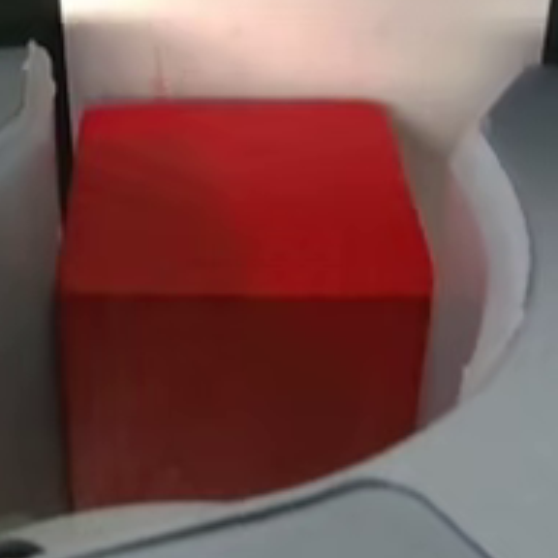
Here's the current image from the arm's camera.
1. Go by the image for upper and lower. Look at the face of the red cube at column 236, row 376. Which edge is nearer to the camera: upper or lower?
upper
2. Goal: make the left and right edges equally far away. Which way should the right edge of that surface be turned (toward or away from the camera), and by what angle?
turn it toward the camera by 1 degree
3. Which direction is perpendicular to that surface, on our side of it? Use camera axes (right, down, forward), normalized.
(0.05, 0.55, -0.84)
